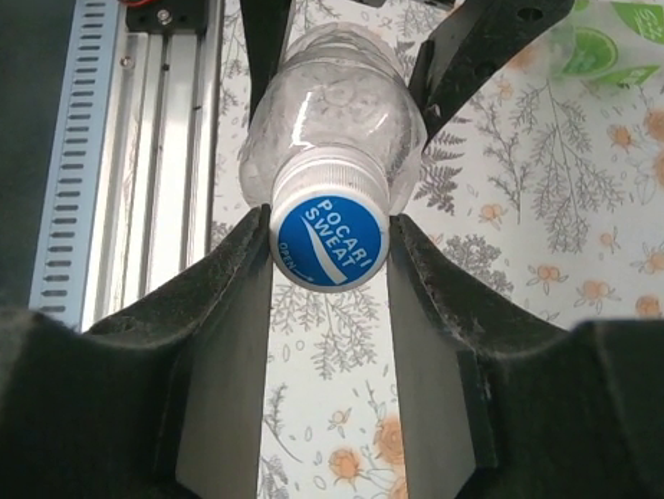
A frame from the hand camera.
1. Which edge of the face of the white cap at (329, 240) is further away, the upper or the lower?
The lower edge.
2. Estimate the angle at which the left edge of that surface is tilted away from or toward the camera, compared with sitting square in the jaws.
Toward the camera by 2 deg.
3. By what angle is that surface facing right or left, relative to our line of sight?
Right by 1 deg.
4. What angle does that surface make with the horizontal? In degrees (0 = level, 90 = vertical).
37 deg.
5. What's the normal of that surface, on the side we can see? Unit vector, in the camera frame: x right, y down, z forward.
(0.02, 0.44, -0.90)
